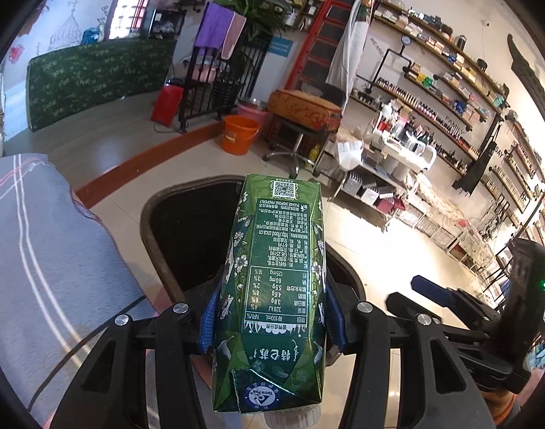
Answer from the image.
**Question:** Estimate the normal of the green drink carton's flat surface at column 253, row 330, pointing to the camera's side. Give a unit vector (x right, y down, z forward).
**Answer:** x=0.06, y=-0.53, z=-0.85

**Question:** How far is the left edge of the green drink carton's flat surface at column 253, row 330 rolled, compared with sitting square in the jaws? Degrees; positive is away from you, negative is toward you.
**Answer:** -3

